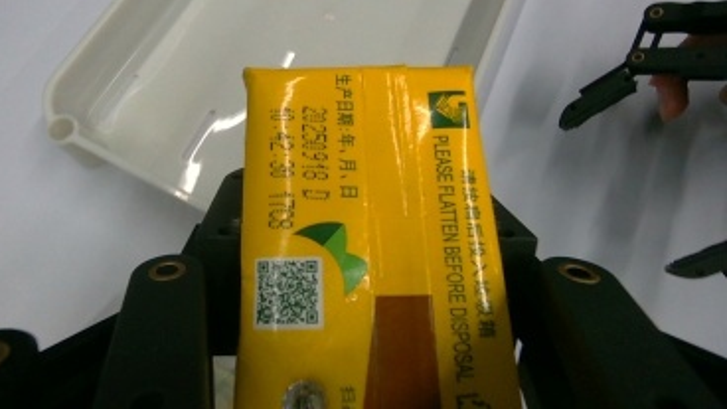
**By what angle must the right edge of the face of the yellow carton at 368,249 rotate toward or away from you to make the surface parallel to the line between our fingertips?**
Turn it 2° toward me.

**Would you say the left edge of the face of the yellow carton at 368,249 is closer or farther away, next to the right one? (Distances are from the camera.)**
Closer.

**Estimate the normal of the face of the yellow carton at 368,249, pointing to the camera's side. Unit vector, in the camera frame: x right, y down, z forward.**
(0.16, -0.20, -0.97)

